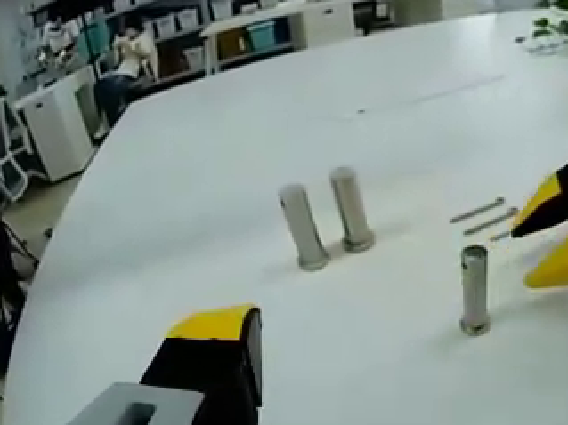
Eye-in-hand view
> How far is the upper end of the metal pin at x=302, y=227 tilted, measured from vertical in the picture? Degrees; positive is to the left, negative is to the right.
18
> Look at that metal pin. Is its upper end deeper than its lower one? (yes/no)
No
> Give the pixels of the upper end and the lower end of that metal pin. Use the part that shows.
x=289, y=185 and x=317, y=269
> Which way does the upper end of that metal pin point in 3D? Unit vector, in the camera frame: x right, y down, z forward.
[-0.27, -0.82, -0.50]
